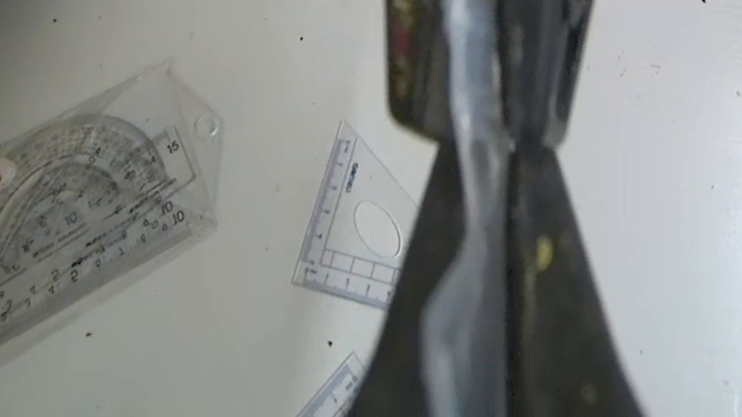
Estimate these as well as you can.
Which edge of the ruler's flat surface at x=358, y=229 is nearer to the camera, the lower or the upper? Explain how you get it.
Normal (right, down, forward): (-0.11, -0.19, -0.98)
Result: The lower edge.
